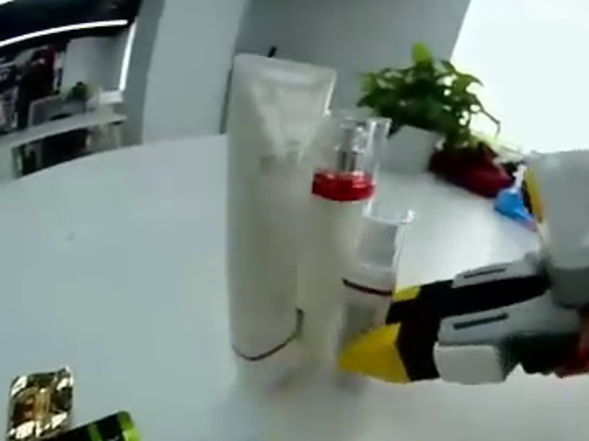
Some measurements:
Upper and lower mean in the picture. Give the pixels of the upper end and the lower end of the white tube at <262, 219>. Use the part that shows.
<281, 56> and <266, 385>
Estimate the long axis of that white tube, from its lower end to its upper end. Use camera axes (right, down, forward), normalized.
(0.07, -0.93, -0.36)
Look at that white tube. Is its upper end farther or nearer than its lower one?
nearer
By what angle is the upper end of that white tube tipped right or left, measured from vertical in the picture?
right by 3 deg
